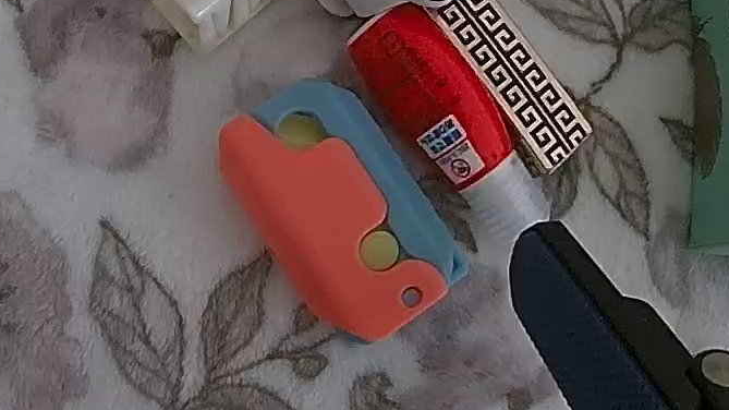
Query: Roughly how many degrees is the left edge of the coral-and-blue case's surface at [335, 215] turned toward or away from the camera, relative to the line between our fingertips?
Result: Away by 3°.
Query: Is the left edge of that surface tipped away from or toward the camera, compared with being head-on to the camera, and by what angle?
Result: Toward by 8°.
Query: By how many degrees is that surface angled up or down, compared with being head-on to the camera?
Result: Up by 7°.
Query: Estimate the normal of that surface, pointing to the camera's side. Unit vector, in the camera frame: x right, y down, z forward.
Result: [0.17, -0.13, -0.98]
